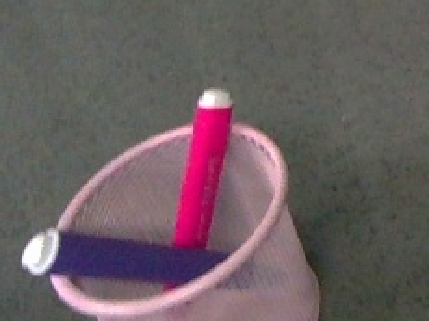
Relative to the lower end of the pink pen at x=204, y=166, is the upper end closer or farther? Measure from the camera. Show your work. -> Ends: upper x=220, y=89; lower x=188, y=247
Axis, lower to upper (right, down, forward): (0.11, -0.92, -0.37)
Result: Closer
